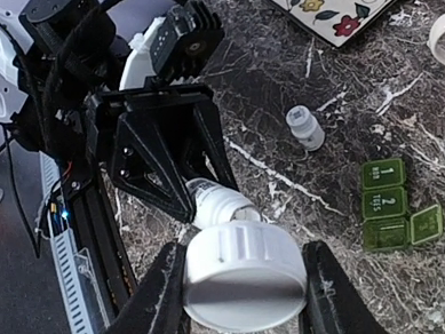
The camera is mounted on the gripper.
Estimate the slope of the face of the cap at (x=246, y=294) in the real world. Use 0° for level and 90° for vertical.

69°.

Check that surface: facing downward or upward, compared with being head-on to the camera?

Down.

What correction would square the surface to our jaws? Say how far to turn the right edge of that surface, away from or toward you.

Turn it 4° toward me.

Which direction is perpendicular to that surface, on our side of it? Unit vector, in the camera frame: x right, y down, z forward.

x=0.01, y=0.61, z=-0.80

